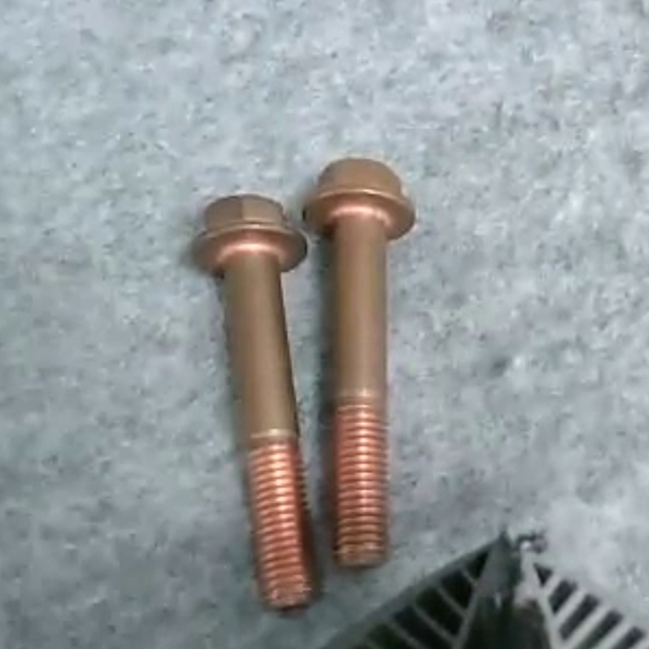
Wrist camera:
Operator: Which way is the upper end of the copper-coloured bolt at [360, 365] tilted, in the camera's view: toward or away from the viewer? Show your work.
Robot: Ends: upper [359, 159]; lower [360, 567]
Axis, lower to upper (right, down, forward): [0.02, -0.93, 0.38]
Result: away
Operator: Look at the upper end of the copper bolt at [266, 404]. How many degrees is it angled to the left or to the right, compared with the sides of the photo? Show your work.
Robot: Ends: upper [242, 195]; lower [288, 609]
Result: 6° left
